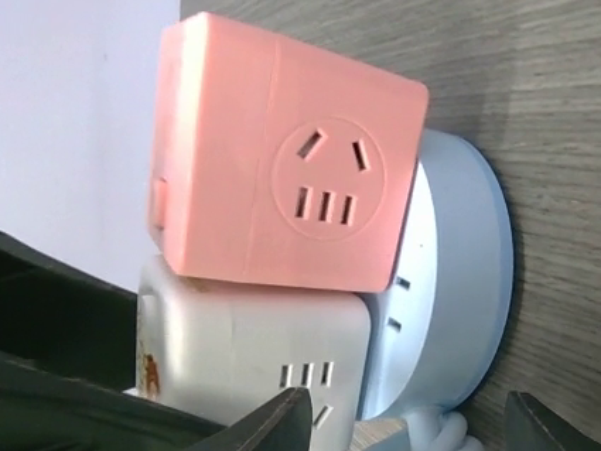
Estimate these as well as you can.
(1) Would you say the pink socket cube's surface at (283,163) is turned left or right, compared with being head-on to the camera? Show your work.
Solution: Normal (right, down, forward): (0.29, 0.18, -0.94)
Result: right
